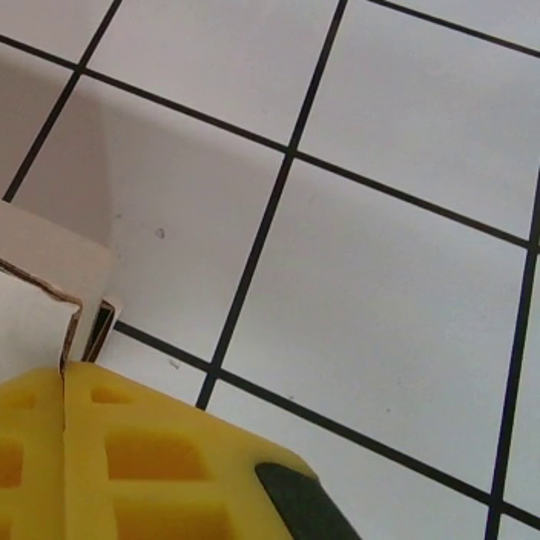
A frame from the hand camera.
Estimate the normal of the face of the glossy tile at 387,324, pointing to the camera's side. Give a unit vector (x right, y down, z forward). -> x=0.31, y=-0.30, z=-0.90
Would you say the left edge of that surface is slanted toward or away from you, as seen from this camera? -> Toward
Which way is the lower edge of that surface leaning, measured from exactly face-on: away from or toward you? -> Toward
